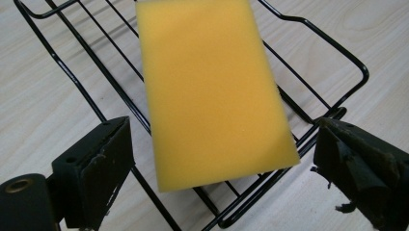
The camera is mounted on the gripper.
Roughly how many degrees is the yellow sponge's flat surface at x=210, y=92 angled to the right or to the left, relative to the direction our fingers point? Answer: to the left by 1°
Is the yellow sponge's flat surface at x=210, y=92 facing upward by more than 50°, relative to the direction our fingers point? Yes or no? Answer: no
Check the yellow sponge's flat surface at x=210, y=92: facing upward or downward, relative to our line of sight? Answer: upward
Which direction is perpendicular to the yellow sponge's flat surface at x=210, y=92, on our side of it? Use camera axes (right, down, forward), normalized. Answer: [-0.01, -0.29, -0.96]
